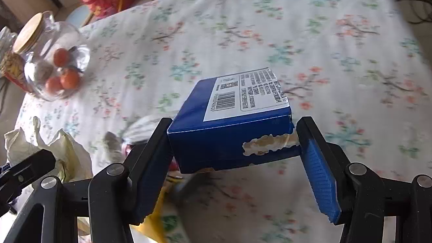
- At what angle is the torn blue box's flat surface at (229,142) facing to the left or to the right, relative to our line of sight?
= to the left by 3°
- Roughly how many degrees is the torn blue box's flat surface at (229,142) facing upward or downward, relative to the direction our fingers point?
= upward by 2°
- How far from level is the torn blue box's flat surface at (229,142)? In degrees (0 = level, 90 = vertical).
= 51°
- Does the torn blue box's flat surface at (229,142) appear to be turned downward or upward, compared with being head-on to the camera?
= downward
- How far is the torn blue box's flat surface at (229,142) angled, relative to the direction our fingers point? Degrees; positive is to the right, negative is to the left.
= -1
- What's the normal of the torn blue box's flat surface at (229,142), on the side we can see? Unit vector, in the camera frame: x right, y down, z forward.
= [-0.10, 0.49, -0.87]
